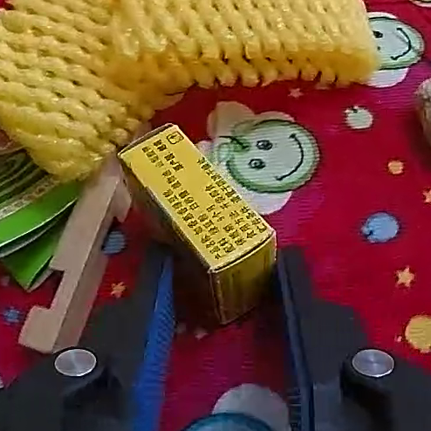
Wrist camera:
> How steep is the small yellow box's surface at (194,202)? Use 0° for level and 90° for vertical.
7°
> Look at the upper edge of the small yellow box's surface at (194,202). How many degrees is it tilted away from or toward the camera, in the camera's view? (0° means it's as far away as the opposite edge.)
35° away
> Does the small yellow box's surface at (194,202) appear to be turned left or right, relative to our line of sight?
left
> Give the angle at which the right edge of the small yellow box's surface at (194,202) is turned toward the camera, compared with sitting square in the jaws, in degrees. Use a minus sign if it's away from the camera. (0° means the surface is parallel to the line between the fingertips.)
6
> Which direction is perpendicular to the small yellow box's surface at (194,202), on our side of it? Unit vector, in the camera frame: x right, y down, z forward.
x=-0.11, y=-0.54, z=-0.83
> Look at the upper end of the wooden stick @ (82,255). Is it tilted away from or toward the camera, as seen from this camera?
away
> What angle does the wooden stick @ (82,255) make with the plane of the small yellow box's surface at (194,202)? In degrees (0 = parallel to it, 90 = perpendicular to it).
5°
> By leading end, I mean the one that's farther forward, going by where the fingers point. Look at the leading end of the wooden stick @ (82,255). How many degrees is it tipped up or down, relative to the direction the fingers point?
38° up
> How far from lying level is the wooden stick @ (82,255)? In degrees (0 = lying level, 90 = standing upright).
1°
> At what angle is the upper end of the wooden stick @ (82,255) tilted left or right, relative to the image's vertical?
18° right
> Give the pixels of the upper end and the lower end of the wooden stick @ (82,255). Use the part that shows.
(116,154) and (51,357)
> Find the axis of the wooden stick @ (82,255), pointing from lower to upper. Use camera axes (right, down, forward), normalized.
x=0.19, y=-0.88, z=0.44
